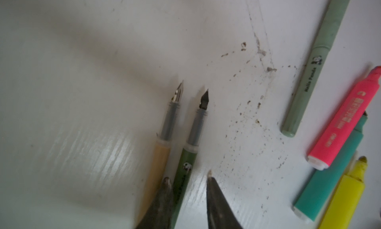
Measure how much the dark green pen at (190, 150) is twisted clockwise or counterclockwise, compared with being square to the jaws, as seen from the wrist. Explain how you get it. Ends: upper (207, 90); lower (168, 226)
Axis, lower to upper (right, down, forward): x=0.30, y=-0.95, z=-0.01
Fingers: x=-0.01, y=-0.48, z=0.88
Result: 20° clockwise.
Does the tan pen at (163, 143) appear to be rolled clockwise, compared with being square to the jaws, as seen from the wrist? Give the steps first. Ends: upper (180, 81); lower (141, 225)
Axis, lower to upper (right, down, forward): x=0.28, y=-0.96, z=0.01
Fingers: x=-0.01, y=-0.48, z=0.88
Result: Yes.
